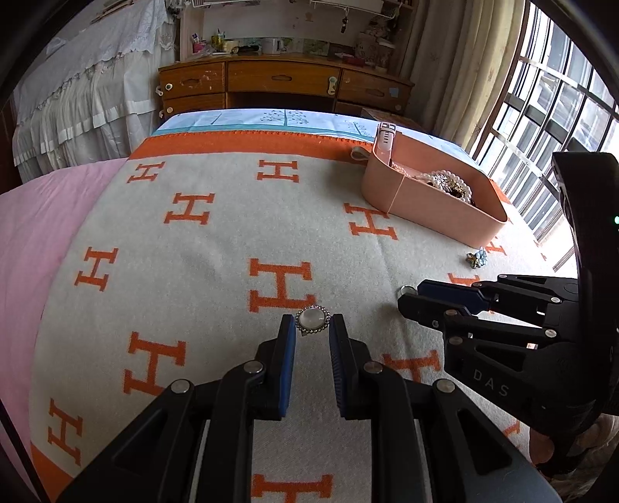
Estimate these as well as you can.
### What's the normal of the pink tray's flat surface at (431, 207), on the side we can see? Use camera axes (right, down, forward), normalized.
(-0.31, 0.72, -0.62)

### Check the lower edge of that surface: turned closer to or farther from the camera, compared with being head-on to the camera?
farther

